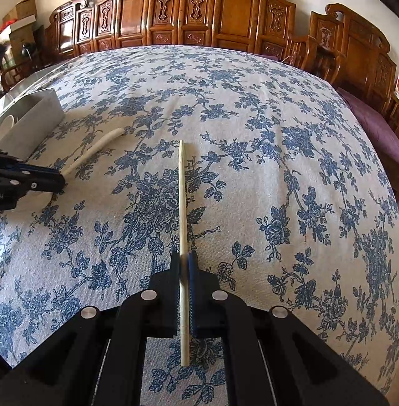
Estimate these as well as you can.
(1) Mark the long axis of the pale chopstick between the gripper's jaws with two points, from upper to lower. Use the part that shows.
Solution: 181,140 and 186,366
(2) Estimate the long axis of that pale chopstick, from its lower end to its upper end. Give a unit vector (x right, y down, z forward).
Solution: x=-0.07, y=-0.81, z=0.58
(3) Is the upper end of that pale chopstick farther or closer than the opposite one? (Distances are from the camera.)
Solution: farther
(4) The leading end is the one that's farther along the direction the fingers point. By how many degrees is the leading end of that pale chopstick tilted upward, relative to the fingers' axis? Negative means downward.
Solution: 42
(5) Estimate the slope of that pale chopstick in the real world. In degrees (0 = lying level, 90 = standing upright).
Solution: 4°
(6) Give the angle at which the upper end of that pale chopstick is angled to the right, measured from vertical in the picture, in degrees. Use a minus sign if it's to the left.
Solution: -1
